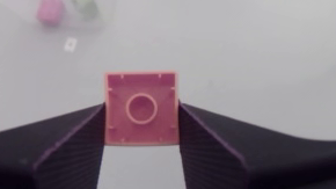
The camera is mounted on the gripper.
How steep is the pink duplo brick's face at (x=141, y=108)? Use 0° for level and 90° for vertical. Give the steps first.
Normal (right, down, forward): [0.08, -0.03, -1.00]
Up: [-0.04, -0.27, -0.96]
Result: 16°
